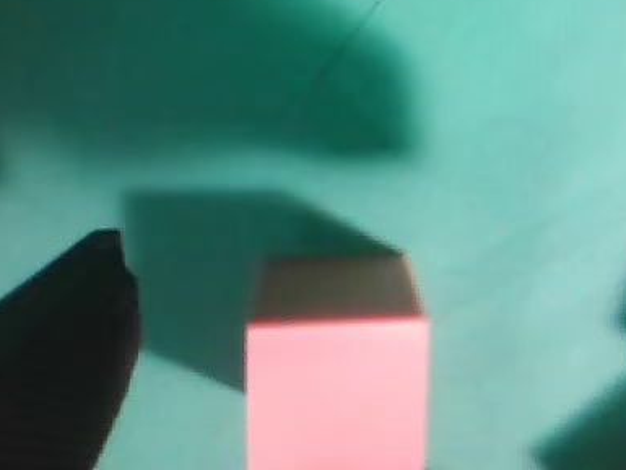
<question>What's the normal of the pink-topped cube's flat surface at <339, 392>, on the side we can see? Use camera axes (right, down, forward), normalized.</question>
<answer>[0.04, 0.32, -0.95]</answer>
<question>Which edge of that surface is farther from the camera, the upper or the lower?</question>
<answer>The lower edge.</answer>
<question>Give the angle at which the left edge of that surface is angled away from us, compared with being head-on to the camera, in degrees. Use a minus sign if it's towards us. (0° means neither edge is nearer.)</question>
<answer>-5</answer>
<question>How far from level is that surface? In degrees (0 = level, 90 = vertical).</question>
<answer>4 deg.</answer>
